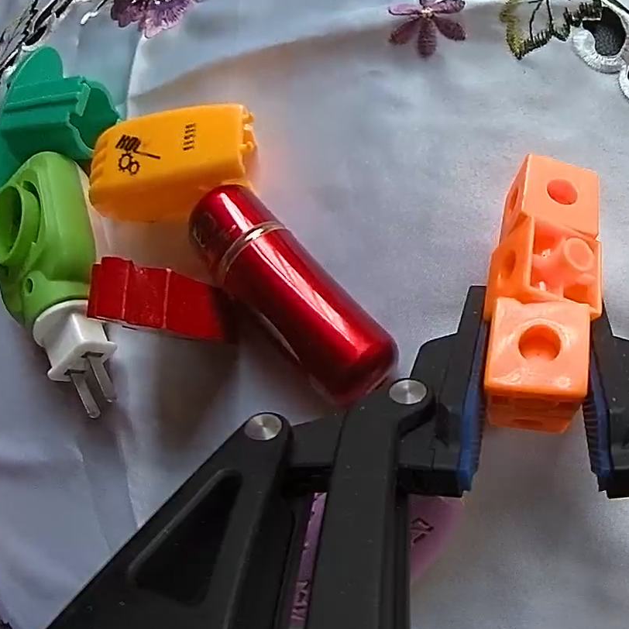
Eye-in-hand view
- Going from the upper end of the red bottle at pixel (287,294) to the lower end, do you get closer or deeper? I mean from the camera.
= closer
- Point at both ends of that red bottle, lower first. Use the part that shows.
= (378,386) and (207,193)
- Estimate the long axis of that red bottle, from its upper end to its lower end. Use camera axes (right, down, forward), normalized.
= [0.67, 0.69, -0.27]
